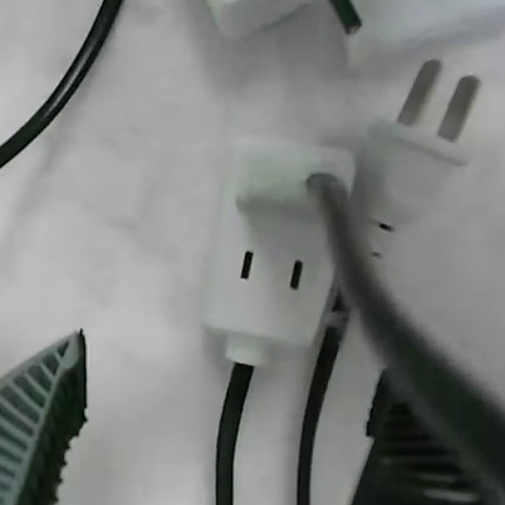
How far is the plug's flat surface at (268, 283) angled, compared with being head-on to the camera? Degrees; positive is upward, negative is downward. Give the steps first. Normal (right, down, forward): x=0.00, y=0.05, z=-1.00
Result: -6
